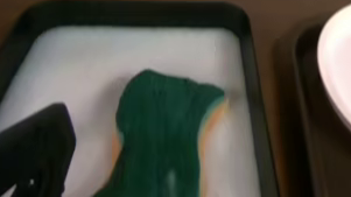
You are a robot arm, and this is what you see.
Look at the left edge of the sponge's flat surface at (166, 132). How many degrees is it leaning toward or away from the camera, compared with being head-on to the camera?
6 deg away from the camera
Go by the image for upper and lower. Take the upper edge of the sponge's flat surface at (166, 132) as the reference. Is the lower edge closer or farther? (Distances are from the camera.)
Closer
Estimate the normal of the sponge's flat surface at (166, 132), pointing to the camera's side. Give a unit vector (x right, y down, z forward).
[-0.07, -0.60, -0.79]
